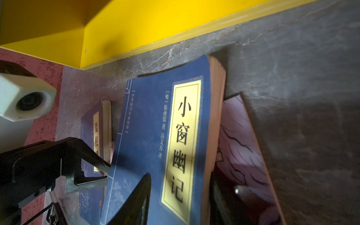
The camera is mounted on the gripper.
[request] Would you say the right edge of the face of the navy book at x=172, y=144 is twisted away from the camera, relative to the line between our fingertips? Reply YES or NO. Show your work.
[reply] Normal (right, down, forward): [-0.66, -0.12, -0.74]
Line between the fingertips: [1.00, 0.00, 0.03]
Result: NO
